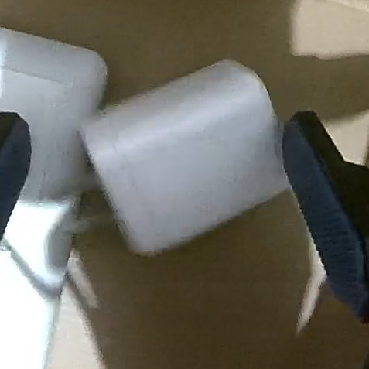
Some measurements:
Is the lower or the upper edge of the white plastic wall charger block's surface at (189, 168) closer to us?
The upper edge.

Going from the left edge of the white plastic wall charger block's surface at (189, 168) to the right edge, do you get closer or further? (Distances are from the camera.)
Further.

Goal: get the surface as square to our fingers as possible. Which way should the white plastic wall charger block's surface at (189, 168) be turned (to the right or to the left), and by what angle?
Turn it to the left by 13 deg.

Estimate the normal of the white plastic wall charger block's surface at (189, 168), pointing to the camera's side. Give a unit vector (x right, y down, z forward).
x=0.27, y=0.34, z=-0.90

